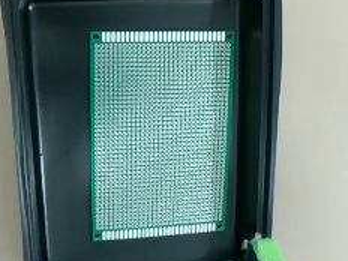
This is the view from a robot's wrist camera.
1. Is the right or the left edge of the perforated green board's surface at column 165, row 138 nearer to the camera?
the left edge
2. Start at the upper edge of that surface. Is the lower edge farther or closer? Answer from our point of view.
farther
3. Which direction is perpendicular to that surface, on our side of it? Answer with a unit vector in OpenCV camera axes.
x=0.24, y=0.27, z=-0.93
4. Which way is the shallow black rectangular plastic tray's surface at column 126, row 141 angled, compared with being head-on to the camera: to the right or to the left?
to the right
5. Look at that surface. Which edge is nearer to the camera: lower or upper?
the upper edge
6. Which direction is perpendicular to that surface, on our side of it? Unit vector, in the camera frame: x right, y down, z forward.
x=0.25, y=0.27, z=-0.93
